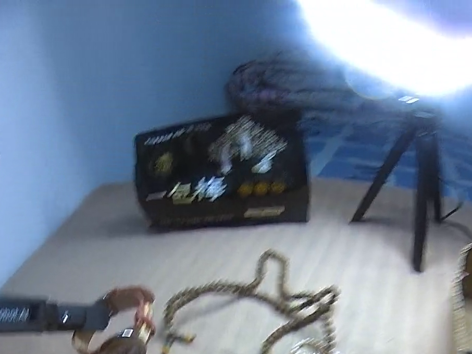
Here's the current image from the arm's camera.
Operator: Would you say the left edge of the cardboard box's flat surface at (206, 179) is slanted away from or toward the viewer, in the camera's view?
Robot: Away
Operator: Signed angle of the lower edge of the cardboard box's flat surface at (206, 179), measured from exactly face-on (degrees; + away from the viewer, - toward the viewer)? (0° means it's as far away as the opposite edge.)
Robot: -2
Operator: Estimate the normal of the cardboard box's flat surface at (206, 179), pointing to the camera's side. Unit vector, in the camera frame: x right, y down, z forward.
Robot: (-0.24, -0.04, -0.97)
